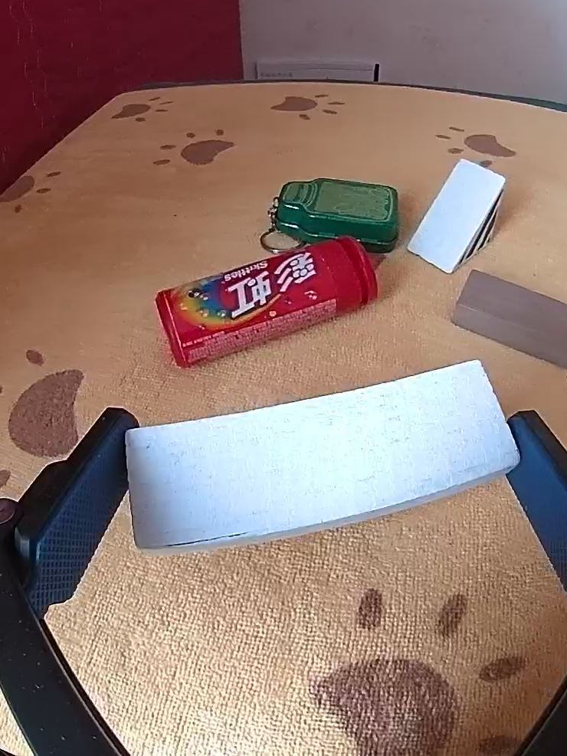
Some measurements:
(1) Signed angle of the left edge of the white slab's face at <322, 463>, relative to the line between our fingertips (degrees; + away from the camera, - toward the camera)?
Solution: 0
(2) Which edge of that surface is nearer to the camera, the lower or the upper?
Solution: Lower.
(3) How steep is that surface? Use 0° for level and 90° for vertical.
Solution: 13°.
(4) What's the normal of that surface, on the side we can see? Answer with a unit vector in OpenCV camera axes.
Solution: (-0.05, -0.41, -0.91)
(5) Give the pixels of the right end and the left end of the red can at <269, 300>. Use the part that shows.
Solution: <371, 263> and <166, 337>
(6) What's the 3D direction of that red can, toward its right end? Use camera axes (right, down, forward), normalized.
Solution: (0.90, -0.37, 0.21)
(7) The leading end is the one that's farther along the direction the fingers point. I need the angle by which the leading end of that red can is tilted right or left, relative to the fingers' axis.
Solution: Right by 65°.
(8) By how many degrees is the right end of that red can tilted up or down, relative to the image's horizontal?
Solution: Up by 20°.
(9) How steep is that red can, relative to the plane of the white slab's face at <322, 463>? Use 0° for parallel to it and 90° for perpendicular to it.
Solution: 5°.
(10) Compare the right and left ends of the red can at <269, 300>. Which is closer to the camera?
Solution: Left.
